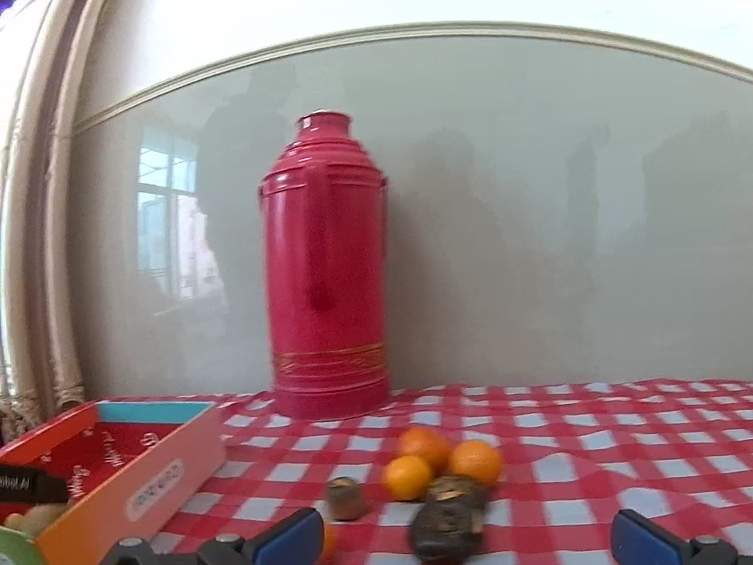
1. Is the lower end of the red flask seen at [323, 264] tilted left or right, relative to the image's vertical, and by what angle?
right by 1 deg
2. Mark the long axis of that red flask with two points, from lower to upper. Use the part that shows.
[332, 418] and [326, 111]
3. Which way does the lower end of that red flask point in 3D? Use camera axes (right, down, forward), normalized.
(0.03, 1.00, 0.04)
